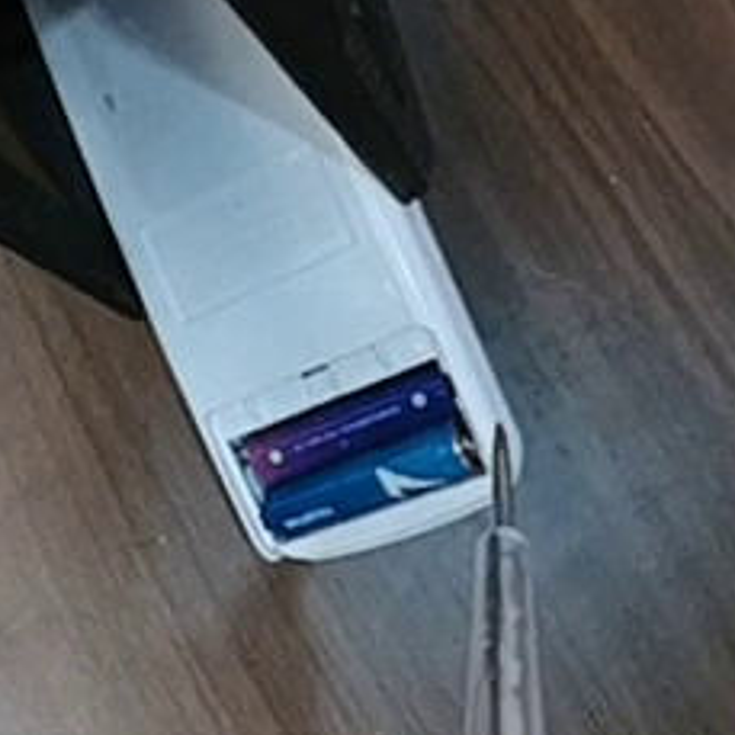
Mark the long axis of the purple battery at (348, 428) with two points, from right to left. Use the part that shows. (451, 386) and (244, 469)
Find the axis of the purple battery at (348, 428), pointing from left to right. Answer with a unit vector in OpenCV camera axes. (0.86, -0.36, -0.37)
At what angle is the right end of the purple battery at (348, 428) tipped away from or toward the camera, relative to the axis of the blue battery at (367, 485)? 0 deg.
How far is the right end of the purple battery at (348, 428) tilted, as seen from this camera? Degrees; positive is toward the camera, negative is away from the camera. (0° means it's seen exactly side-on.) 24
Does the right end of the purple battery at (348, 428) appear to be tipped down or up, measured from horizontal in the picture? Up.
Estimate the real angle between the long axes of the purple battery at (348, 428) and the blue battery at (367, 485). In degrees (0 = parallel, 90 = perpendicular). 1 deg.
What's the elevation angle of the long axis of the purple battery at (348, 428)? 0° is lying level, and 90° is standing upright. 29 deg.
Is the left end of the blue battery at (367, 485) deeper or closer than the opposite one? Deeper.
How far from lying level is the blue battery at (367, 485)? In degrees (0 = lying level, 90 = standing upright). 29 deg.
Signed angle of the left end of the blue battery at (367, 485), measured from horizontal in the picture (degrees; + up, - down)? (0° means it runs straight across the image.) -19
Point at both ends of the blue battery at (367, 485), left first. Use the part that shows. (263, 522) and (471, 448)
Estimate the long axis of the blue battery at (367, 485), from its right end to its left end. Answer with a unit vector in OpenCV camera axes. (-0.86, 0.34, 0.37)
